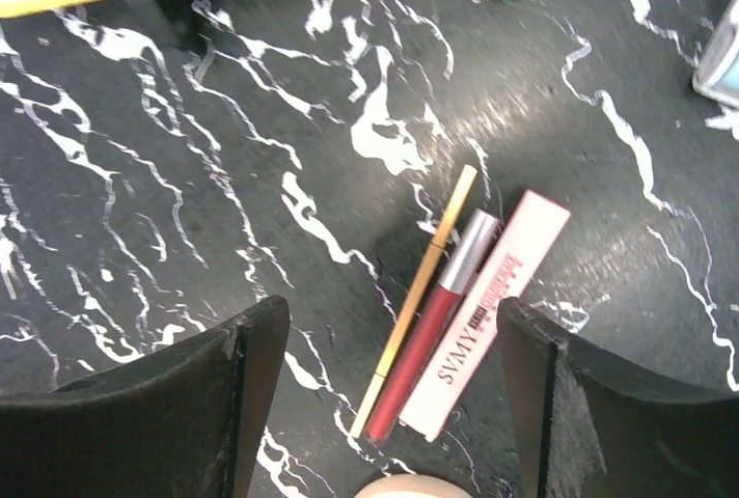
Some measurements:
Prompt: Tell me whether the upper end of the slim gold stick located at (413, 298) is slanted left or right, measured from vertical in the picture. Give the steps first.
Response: Ends: upper (471, 166); lower (352, 437)
Result: Right

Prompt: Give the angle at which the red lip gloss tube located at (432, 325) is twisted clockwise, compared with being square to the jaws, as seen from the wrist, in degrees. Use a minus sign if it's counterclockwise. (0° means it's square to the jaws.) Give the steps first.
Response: Ends: upper (490, 215); lower (369, 440)
Axis, lower to upper (right, down, forward): x=0.41, y=-0.87, z=-0.26
Fingers: x=0.05, y=-0.76, z=0.65
Result: 31

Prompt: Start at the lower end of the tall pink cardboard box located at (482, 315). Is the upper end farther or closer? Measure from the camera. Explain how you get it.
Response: Ends: upper (550, 201); lower (413, 430)
Axis, lower to upper (right, down, forward): x=0.43, y=-0.86, z=-0.27
Result: Closer

